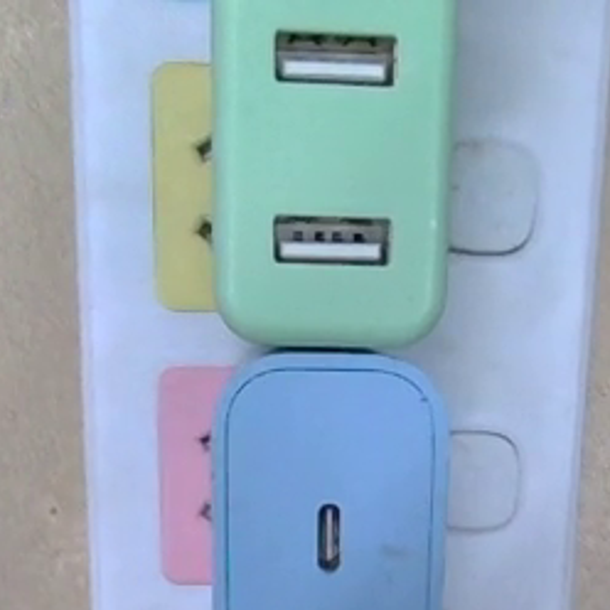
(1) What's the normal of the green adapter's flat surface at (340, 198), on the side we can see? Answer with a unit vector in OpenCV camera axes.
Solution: (0.05, -0.02, -1.00)
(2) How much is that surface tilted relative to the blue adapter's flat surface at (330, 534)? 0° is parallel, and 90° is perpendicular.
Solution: 5 deg
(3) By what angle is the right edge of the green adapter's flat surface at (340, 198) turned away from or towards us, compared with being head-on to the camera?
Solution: 5 deg away from us
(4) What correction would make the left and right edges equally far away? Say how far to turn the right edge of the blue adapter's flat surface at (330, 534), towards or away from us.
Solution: turn it 2 deg towards us
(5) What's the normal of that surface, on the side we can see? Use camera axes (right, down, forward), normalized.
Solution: (0.01, -0.09, -1.00)
